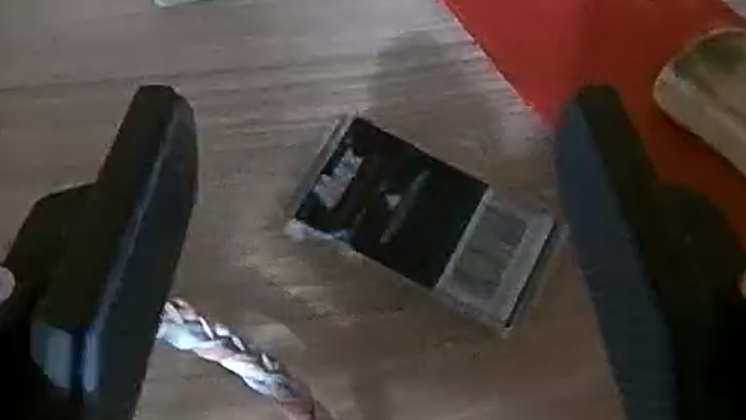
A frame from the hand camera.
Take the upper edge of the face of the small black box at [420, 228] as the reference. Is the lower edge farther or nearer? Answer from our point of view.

nearer

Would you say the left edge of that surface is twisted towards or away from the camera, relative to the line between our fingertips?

towards

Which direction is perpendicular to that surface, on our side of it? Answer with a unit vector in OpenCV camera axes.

[0.15, -0.34, -0.93]

